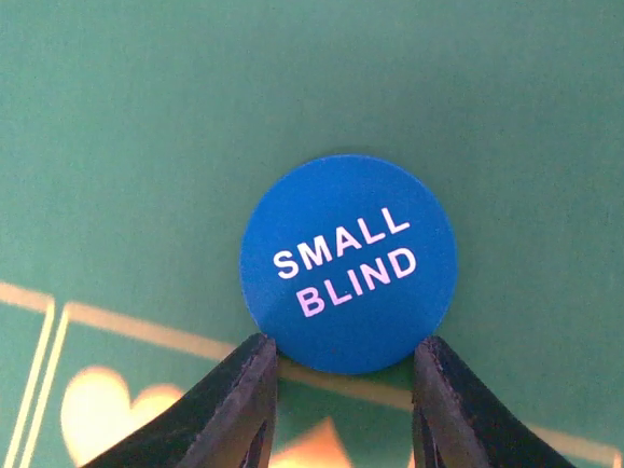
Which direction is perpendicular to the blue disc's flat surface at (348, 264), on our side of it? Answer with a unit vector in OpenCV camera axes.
(-0.10, 0.02, -0.99)
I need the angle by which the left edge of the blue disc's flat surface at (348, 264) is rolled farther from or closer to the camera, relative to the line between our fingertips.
0°
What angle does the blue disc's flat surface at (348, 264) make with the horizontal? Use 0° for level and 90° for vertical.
1°
